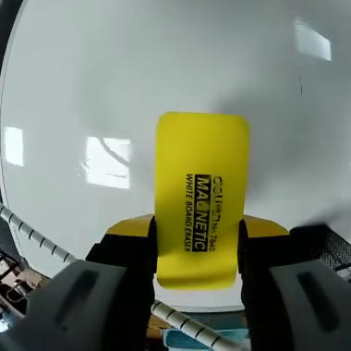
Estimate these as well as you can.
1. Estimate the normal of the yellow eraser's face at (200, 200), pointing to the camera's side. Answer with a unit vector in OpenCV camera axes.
(-0.06, 0.12, -0.99)
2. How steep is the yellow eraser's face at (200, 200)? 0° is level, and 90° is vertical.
8°
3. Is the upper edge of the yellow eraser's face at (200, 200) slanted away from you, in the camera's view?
no
